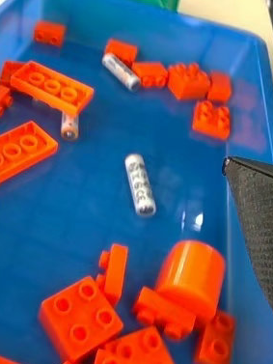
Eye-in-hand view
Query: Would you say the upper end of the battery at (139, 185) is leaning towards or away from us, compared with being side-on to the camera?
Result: Away
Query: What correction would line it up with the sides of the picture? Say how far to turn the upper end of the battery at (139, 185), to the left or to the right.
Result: Turn it right by 15 degrees
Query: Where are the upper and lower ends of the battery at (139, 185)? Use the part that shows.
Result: (131, 154) and (147, 216)
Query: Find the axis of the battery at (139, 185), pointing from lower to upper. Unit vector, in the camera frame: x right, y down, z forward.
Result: (-0.20, -0.80, 0.57)
